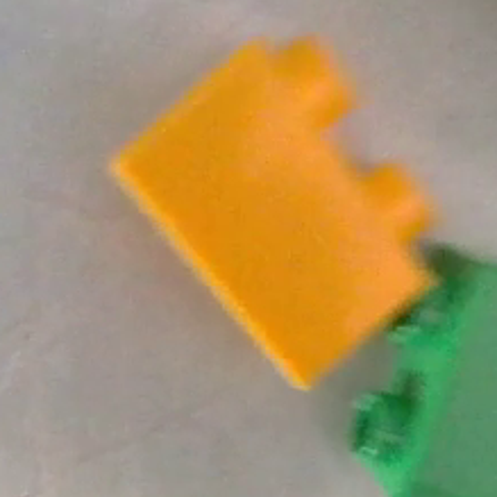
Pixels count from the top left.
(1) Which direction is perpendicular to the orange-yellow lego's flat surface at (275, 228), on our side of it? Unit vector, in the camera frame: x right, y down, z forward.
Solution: x=0.17, y=0.08, z=-0.98
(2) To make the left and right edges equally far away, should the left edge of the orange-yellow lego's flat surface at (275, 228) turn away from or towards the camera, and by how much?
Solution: Turn it away from the camera by 11 deg
